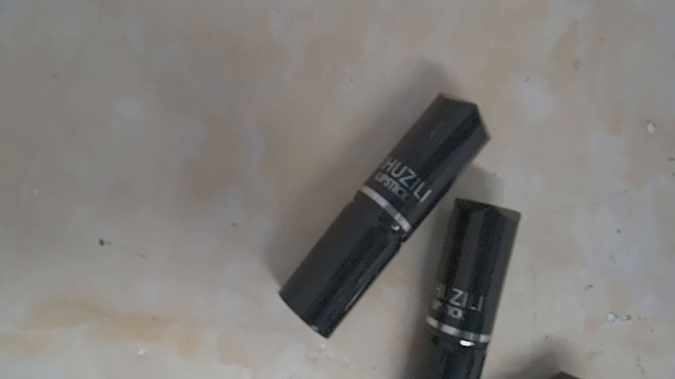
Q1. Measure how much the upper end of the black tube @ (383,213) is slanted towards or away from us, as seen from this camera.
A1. 7° away

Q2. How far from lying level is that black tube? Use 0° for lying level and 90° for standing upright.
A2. 1°

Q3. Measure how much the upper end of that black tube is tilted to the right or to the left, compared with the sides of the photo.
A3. 38° right

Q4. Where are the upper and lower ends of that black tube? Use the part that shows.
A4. (471,102) and (301,319)

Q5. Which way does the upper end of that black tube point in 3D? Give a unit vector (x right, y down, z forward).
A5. [0.64, -0.77, 0.09]

